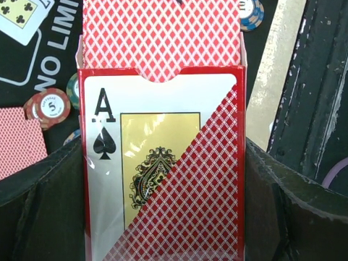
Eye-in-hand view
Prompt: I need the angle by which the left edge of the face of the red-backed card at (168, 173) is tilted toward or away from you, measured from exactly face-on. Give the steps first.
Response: Normal (right, down, forward): [-0.06, 0.17, -0.98]
Result: 5° away from me

